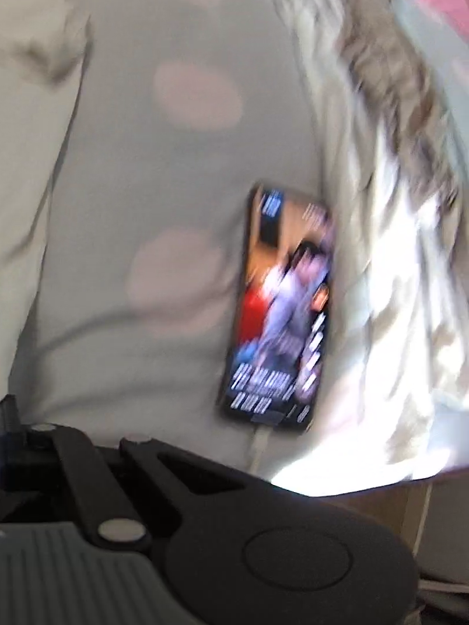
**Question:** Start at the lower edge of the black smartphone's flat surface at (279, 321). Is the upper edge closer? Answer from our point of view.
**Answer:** no

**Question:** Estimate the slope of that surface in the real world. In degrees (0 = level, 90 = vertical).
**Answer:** 3°

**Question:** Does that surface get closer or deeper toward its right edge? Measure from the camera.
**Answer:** deeper

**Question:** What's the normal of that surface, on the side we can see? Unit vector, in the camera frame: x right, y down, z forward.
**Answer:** x=0.43, y=-0.18, z=-0.89

